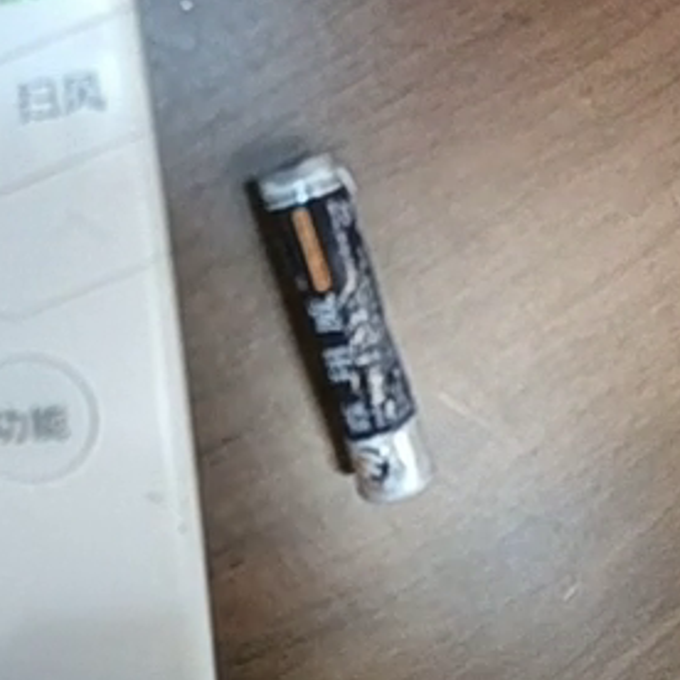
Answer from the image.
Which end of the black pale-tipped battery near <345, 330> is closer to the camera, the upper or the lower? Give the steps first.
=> Ends: upper <289, 161>; lower <395, 502>
Axis, lower to upper (right, down, forward): (-0.29, -0.92, -0.28)
Result: The upper end.
